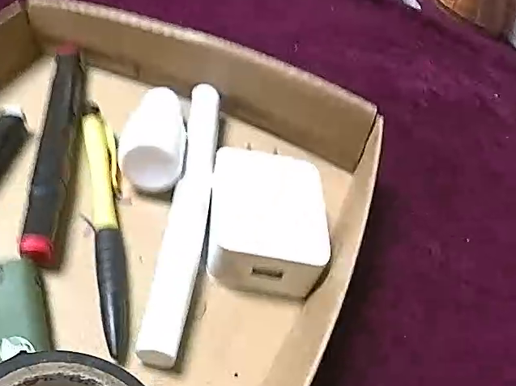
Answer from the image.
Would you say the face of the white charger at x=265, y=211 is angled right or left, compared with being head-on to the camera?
right
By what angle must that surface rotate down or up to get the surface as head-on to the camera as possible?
turn it down by 41°
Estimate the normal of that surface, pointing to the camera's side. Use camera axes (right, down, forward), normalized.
(0.18, -0.67, -0.72)
